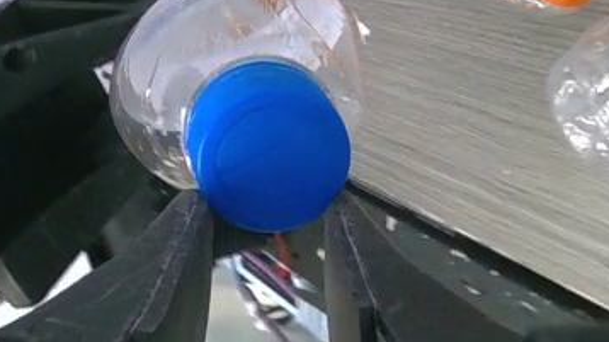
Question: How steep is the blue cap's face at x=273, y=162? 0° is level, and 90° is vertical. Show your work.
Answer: Normal (right, down, forward): [0.13, 0.29, -0.95]
Up: [-0.79, 0.20, -0.58]
Result: 59°

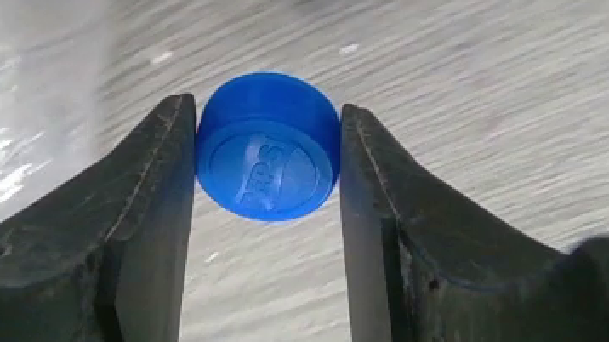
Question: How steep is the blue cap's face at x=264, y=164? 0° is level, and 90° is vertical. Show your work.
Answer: Normal (right, down, forward): [-0.03, 0.58, -0.82]
Up: [-0.12, 0.68, -0.72]
Result: 9°

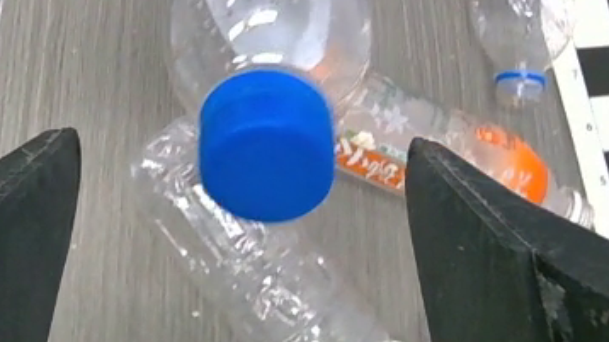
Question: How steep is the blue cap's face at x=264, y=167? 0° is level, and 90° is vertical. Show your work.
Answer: Normal (right, down, forward): [0.08, 0.63, -0.77]
Up: [0.26, -0.18, -0.95]
Result: 50°

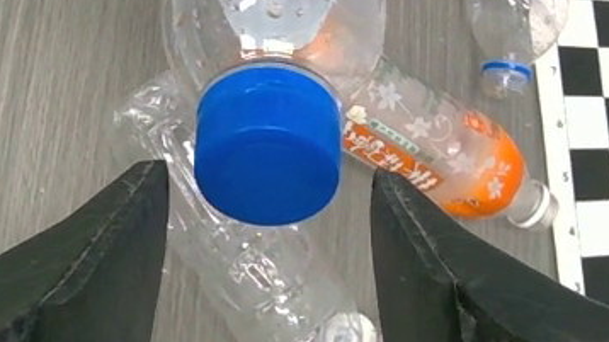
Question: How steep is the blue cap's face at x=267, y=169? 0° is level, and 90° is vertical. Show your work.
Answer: Normal (right, down, forward): [0.04, 0.72, -0.69]
Up: [0.37, -0.10, -0.92]
Result: 54°

